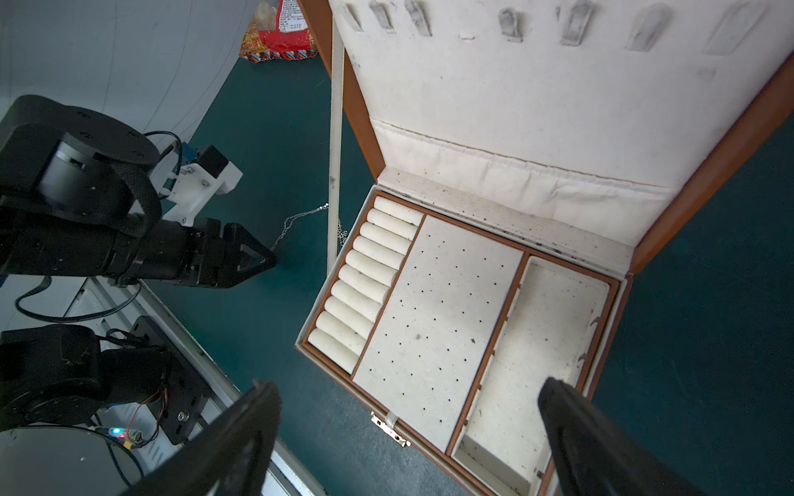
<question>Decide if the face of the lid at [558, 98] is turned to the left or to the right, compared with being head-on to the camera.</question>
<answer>to the left</answer>
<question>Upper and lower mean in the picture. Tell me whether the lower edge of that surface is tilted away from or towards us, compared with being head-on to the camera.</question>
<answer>away from us</answer>
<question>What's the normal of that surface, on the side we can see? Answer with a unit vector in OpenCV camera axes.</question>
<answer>(-0.51, 0.78, -0.36)</answer>
